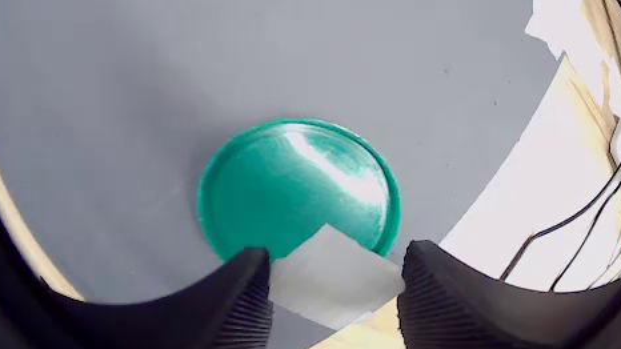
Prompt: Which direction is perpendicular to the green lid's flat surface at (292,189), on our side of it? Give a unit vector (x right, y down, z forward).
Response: x=0.04, y=0.19, z=-0.98

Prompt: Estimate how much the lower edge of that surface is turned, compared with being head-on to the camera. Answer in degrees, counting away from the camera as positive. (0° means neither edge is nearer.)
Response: 13

